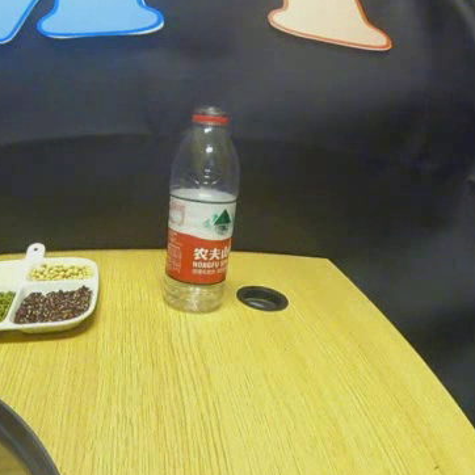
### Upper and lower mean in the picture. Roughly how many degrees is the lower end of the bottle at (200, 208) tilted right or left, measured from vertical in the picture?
left by 6 deg

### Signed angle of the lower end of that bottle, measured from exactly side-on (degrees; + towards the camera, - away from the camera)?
-5

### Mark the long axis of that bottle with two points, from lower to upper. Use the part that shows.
(188, 311) and (209, 106)

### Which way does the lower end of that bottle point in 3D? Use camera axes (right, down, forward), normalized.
(-0.14, 0.98, 0.14)

